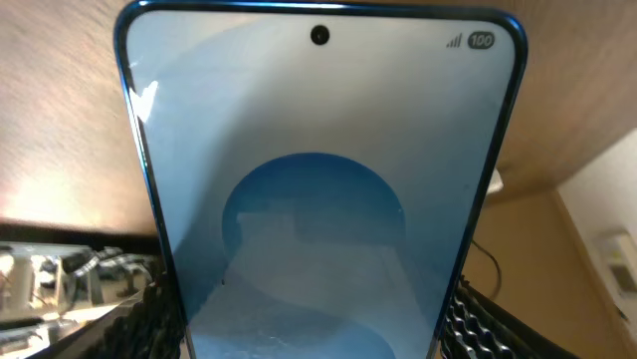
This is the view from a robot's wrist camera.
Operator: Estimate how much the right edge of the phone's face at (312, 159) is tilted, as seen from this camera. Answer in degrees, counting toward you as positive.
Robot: 2
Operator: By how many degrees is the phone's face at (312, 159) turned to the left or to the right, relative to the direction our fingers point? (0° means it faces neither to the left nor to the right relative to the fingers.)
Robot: 1 degree left.
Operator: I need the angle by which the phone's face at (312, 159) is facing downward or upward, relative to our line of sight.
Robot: 22 degrees down.
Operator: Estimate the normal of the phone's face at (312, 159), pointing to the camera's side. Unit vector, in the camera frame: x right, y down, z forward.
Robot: [-0.02, 0.43, -0.90]
